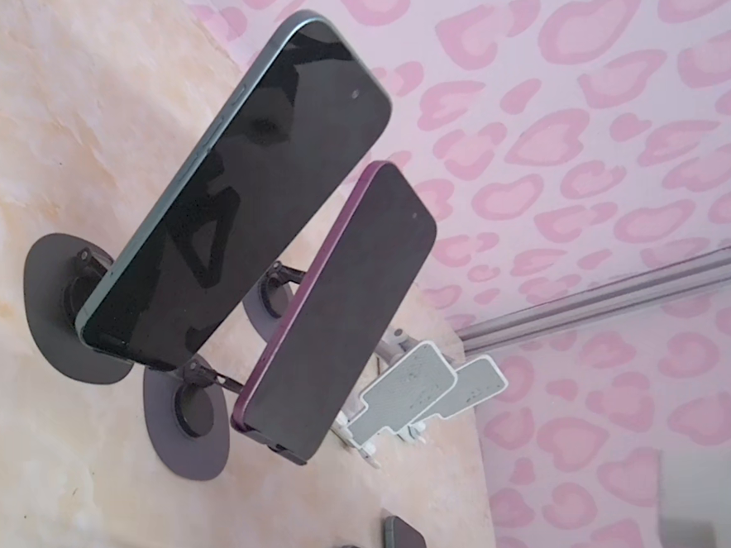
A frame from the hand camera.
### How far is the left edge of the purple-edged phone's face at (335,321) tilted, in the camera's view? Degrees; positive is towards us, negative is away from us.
50

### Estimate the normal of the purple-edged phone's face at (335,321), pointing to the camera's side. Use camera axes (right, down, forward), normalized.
(0.77, 0.21, -0.60)

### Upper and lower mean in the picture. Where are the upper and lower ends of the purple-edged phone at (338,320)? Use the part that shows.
(418,174) and (267,448)

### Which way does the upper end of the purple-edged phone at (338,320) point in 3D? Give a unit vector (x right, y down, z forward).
(0.45, -0.85, 0.27)

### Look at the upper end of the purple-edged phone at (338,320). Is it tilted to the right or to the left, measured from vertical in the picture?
Right

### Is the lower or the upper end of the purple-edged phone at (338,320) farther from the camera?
Upper

